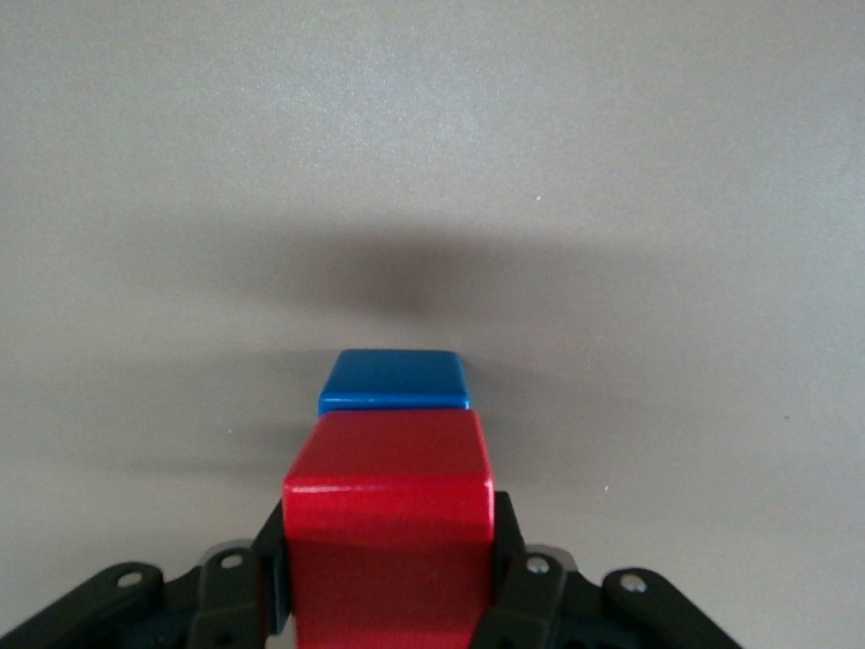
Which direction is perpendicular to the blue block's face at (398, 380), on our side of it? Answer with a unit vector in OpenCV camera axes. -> [0.03, -0.96, -0.27]
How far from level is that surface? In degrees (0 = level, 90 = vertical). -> 89 degrees.
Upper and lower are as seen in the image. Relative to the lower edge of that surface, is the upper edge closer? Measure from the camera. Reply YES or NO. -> NO
